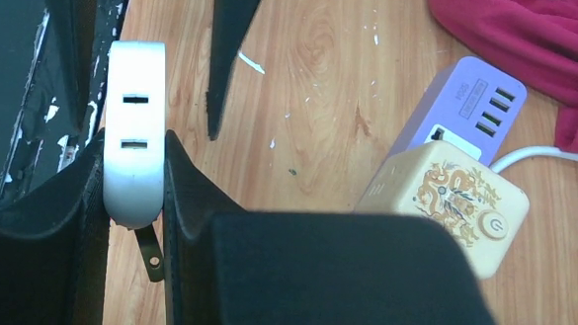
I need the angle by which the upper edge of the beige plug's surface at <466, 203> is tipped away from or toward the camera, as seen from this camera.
Away from the camera by 8 degrees

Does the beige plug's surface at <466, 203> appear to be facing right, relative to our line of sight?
Yes

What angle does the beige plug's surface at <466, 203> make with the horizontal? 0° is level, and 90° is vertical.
2 degrees

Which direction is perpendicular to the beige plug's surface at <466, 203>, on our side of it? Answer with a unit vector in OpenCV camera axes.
(0.23, -0.17, -0.96)

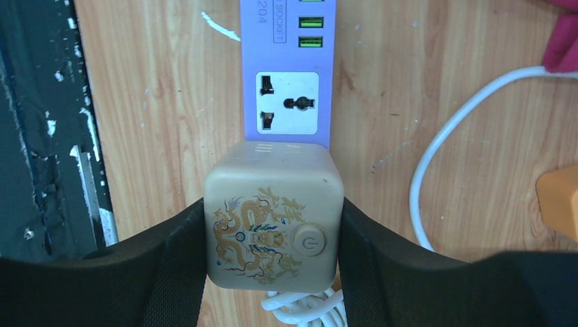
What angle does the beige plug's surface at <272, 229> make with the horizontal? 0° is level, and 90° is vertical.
2 degrees

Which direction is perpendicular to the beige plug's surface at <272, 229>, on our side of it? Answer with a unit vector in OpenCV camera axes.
(-0.02, 0.26, -0.97)

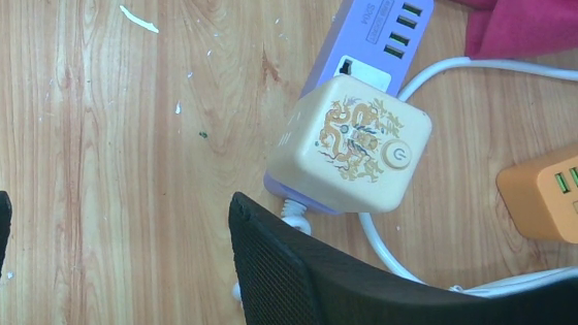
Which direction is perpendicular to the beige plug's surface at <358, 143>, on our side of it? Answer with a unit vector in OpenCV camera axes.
(0.29, -0.10, -0.95)

